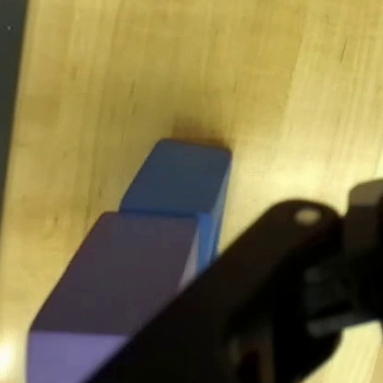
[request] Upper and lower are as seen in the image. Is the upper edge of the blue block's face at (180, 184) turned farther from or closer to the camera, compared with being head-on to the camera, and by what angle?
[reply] Farther by 66 degrees
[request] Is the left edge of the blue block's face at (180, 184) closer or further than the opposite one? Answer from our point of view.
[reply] Closer
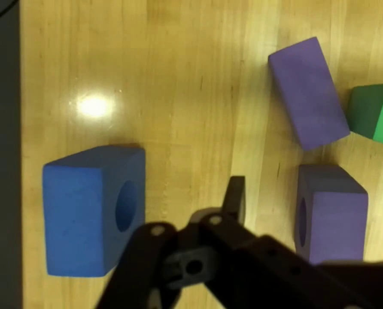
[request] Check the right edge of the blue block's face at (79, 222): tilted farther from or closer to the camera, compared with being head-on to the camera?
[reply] Closer
